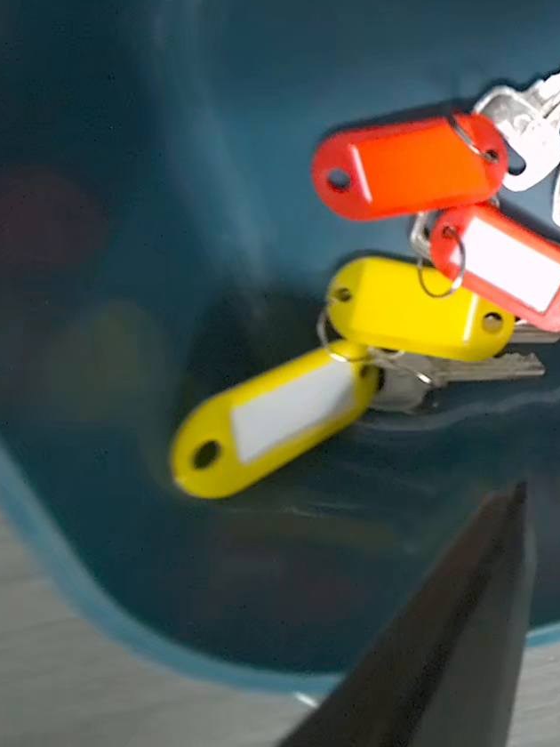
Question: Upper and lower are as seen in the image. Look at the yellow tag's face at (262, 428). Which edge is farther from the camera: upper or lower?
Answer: lower

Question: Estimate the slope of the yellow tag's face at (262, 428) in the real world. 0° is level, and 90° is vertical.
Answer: 41°

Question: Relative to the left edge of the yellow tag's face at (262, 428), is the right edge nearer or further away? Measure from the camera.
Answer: further away

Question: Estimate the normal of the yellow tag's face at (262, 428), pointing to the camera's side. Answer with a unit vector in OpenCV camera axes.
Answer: [0.34, 0.25, -0.91]

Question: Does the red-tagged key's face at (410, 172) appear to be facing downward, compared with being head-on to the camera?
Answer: yes

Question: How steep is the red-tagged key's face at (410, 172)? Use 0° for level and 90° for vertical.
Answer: 4°

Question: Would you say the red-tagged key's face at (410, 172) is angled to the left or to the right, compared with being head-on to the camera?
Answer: left

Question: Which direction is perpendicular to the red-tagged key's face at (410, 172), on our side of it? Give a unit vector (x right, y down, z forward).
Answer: [-0.35, 0.50, -0.79]

